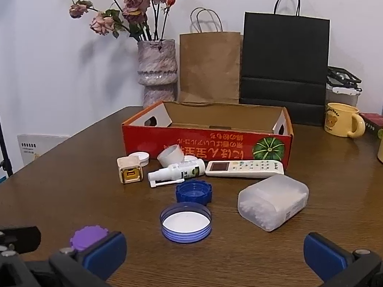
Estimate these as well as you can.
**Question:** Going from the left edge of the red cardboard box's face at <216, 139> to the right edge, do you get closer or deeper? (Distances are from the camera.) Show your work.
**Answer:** Normal (right, down, forward): x=-0.25, y=0.40, z=-0.88
Result: closer

